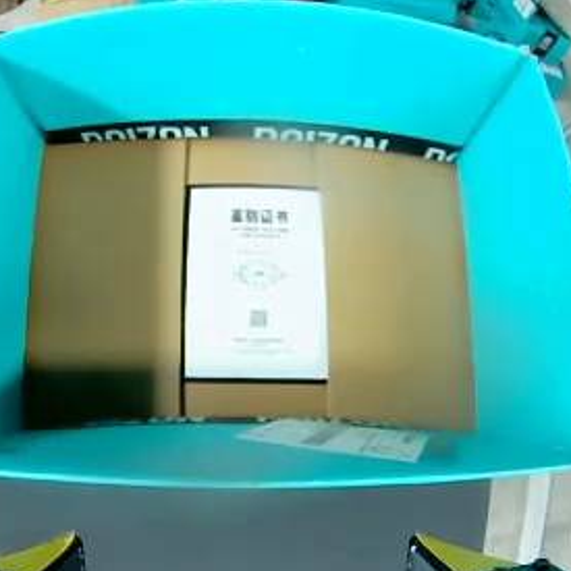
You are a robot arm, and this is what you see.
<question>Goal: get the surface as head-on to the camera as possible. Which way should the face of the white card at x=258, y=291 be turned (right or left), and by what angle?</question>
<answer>turn it 2° left</answer>
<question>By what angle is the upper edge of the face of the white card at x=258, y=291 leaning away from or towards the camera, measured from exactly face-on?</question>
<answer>11° away from the camera</answer>
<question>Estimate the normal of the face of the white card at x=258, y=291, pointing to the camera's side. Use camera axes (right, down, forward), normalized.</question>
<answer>(0.09, -0.21, -0.97)</answer>
